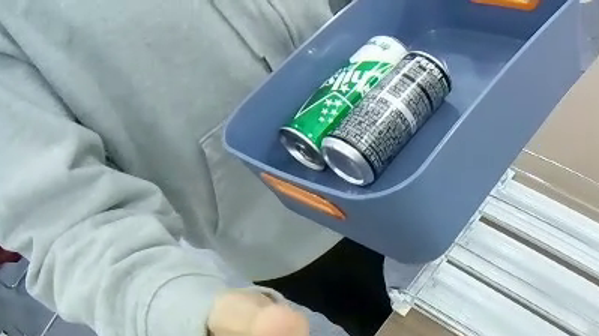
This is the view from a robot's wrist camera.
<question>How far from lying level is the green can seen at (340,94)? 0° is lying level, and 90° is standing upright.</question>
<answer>2°.</answer>
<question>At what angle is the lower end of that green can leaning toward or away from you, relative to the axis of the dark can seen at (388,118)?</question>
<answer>6° away from me.</answer>
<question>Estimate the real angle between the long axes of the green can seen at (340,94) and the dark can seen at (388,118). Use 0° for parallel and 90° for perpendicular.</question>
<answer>6°.</answer>
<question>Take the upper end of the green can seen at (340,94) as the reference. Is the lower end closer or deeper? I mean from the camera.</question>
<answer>Closer.</answer>
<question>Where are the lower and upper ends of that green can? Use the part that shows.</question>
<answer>(287,152) and (395,38)</answer>
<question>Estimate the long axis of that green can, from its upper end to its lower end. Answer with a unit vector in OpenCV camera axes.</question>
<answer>(-0.62, 0.75, -0.23)</answer>
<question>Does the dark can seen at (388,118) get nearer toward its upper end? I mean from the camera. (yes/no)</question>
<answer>No.</answer>
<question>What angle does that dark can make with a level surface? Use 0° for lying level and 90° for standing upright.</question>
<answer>3°.</answer>
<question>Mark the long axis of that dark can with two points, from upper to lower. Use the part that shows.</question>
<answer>(442,63) and (337,174)</answer>
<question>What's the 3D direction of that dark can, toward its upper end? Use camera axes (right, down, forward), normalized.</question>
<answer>(0.63, -0.71, 0.32)</answer>
